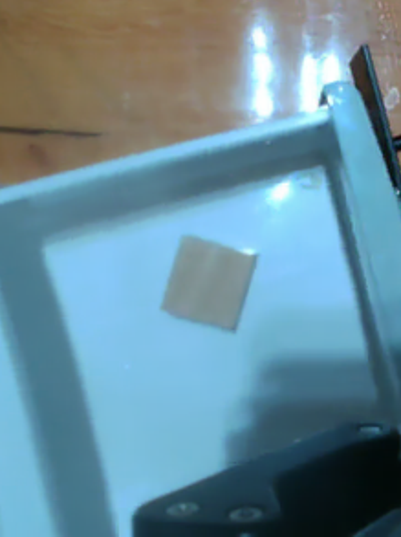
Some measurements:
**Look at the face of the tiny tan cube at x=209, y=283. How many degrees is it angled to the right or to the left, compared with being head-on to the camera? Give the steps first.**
Normal (right, down, forward): (-0.09, 0.04, -0.99)
Result: 5° to the left

